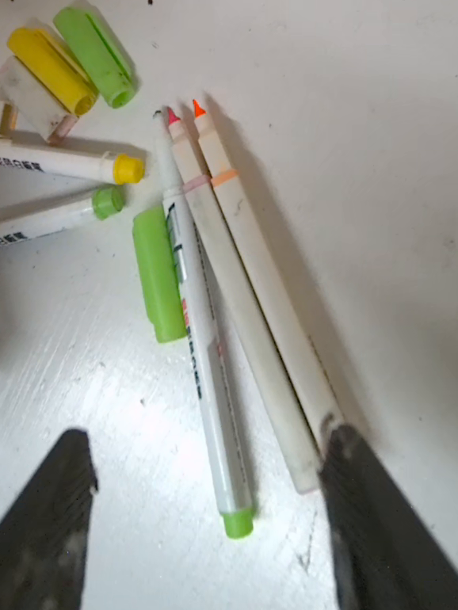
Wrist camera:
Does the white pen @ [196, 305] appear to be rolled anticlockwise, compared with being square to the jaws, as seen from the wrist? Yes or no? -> Yes.
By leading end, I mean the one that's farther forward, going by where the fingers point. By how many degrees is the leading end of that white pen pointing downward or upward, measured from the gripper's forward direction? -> 49° upward.
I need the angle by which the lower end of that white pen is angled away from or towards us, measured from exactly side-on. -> 0°.
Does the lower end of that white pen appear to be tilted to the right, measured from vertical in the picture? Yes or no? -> Yes.
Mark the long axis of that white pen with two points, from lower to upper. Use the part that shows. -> [242, 537] and [158, 111]
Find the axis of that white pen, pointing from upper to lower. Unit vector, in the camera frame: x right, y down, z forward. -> (0.22, 0.98, 0.02)
